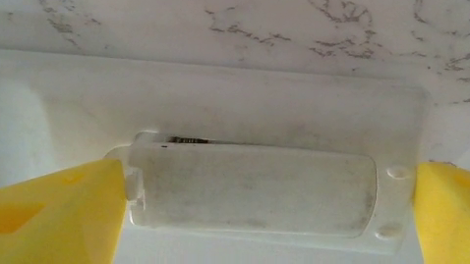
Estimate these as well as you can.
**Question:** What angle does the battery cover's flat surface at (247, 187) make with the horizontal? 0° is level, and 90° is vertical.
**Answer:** 8°

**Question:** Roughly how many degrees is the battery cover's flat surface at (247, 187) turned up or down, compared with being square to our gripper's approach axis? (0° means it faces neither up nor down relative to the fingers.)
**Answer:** up by 16°

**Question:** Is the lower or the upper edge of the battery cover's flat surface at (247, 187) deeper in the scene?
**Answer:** lower

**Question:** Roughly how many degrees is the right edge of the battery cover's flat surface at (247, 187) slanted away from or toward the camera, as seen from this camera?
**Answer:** toward by 5°

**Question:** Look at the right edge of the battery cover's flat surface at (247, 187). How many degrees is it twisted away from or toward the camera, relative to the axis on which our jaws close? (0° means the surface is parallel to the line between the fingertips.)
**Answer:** toward by 1°

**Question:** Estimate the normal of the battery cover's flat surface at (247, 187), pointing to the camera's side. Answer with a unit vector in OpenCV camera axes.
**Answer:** [-0.10, 0.40, -0.91]

